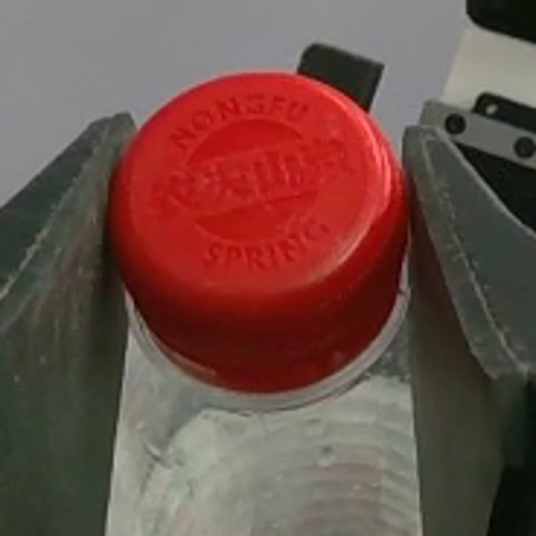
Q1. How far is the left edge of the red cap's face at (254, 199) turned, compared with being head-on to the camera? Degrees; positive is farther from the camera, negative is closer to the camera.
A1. 6

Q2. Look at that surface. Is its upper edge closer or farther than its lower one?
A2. farther

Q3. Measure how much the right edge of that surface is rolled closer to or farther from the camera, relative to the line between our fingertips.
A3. 3 degrees closer

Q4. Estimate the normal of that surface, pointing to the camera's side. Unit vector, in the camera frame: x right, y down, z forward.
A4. (-0.09, -0.44, -0.89)

